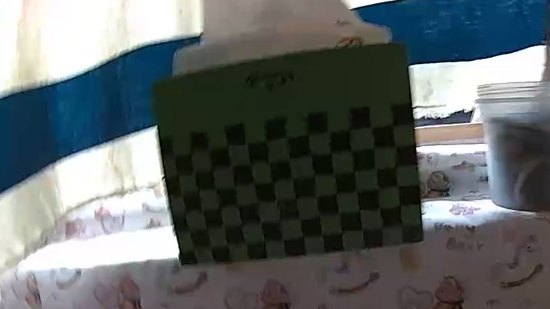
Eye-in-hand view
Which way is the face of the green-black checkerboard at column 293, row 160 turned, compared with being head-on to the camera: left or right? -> left
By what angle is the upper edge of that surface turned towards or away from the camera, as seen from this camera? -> towards by 8°
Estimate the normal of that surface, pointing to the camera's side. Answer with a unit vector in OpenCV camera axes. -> (-0.18, 0.13, -0.97)
